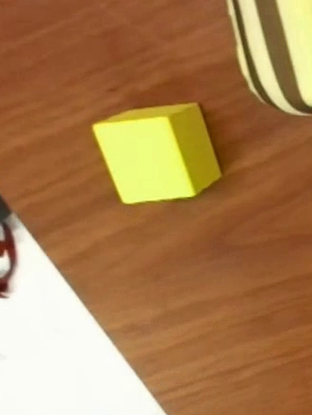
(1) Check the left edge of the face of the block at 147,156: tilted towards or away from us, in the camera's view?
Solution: away
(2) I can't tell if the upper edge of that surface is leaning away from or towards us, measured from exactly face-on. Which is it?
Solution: towards
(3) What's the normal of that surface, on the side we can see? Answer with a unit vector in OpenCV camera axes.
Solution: (-0.44, 0.32, -0.84)
